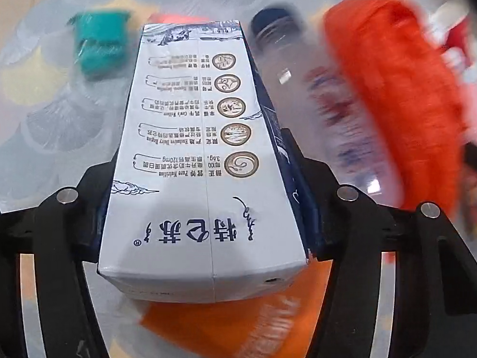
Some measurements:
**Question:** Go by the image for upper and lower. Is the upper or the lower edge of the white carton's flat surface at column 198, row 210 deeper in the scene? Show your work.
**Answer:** Normal (right, down, forward): [0.06, -0.57, -0.82]
Result: Upper

